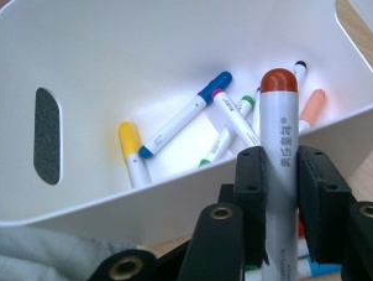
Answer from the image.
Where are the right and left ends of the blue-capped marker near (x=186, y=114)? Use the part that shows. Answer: (x=229, y=72) and (x=142, y=157)
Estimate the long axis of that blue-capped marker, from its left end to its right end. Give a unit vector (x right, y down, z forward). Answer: (0.69, -0.72, 0.07)
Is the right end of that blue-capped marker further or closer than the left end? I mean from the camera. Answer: Further
